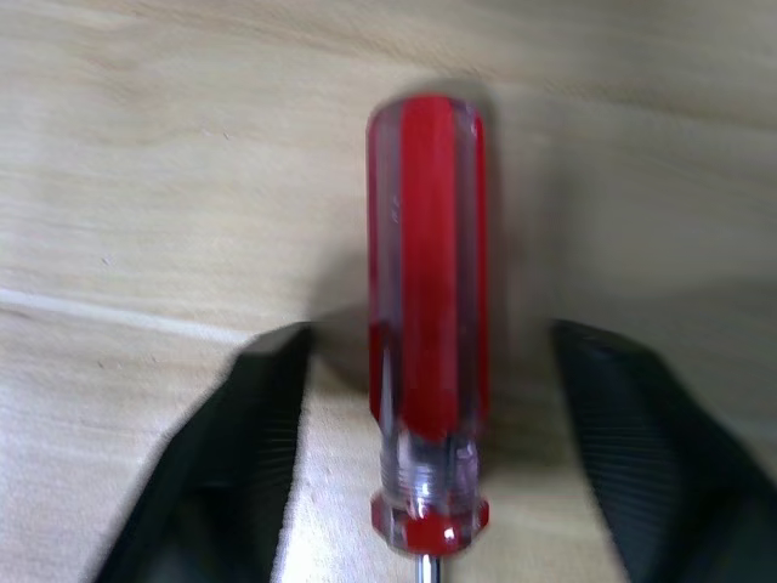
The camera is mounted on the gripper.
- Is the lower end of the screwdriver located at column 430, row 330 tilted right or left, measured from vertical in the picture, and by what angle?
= 0 degrees
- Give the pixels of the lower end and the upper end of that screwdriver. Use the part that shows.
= column 429, row 582 and column 430, row 94
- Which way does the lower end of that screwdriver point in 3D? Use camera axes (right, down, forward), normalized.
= (0.00, 1.00, 0.01)
